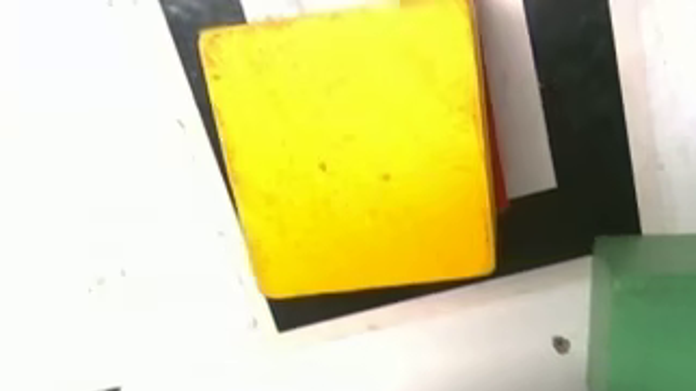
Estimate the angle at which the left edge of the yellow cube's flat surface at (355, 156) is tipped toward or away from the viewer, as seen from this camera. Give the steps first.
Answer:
Normal (right, down, forward): x=-0.15, y=0.17, z=-0.97
Result: 8° away.
